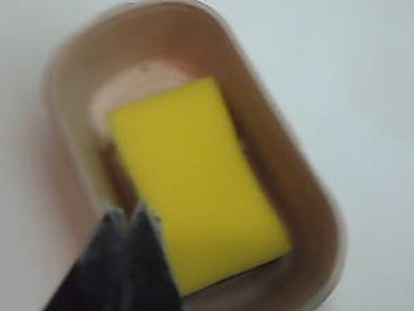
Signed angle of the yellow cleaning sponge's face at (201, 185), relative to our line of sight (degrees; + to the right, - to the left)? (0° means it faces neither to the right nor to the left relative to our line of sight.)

2

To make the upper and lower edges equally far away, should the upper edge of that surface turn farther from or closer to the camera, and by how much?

turn it closer to the camera by 14 deg

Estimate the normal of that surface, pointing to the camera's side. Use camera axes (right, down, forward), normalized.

[0.03, -0.28, -0.96]

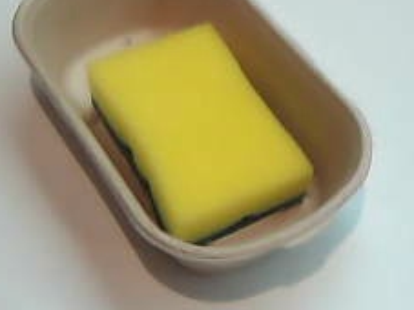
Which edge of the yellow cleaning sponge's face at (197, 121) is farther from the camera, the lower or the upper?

the upper edge

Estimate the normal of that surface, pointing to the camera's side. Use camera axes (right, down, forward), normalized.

[0.00, -0.61, -0.79]

